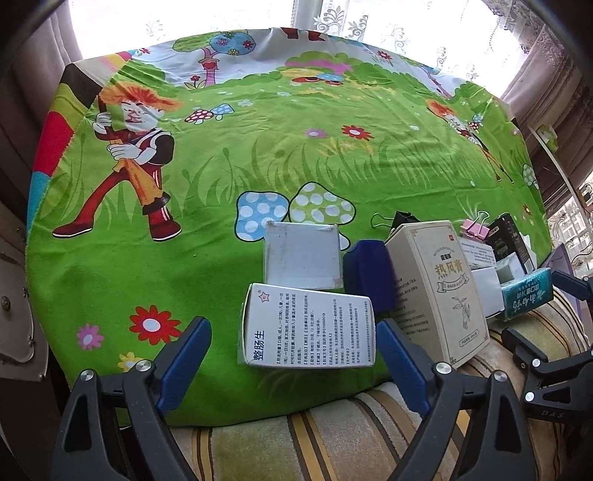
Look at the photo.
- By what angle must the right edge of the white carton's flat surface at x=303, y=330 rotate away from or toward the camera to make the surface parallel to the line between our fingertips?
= Turn it toward the camera by 6°
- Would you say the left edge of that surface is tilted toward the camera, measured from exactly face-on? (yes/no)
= Yes
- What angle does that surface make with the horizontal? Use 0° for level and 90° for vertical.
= 1°
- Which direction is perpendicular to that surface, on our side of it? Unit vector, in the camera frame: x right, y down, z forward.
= (0.14, -0.48, -0.86)
